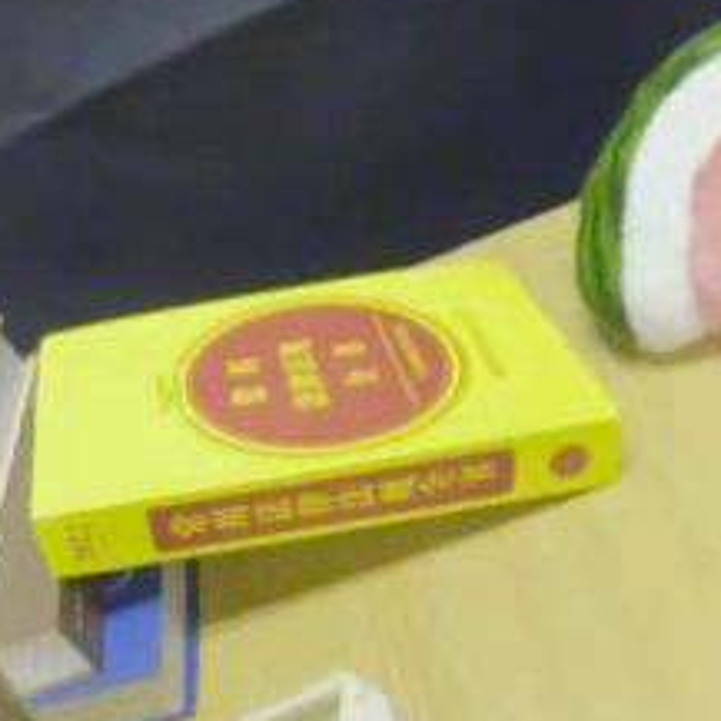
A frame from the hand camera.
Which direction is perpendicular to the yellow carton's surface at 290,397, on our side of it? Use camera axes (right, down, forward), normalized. x=-0.06, y=-0.82, z=-0.57
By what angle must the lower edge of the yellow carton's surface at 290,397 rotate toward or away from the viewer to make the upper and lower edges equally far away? Turn it away from the viewer by 53 deg
